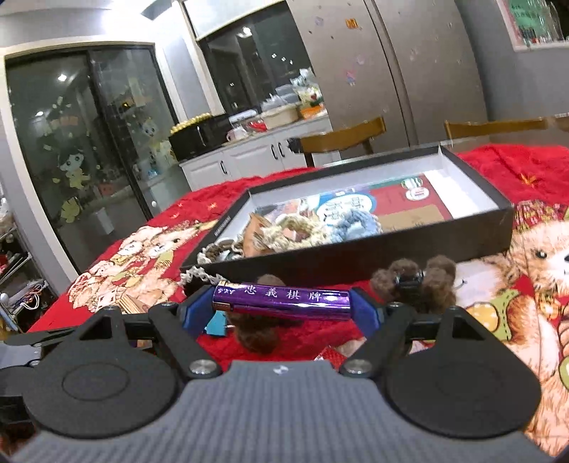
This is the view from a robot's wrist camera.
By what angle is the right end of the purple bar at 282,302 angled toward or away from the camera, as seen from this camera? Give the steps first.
Ends: right 351,307; left 213,293
Axis, left to right (right, down, forward): [0.99, 0.08, -0.06]
Result: toward the camera by 3°
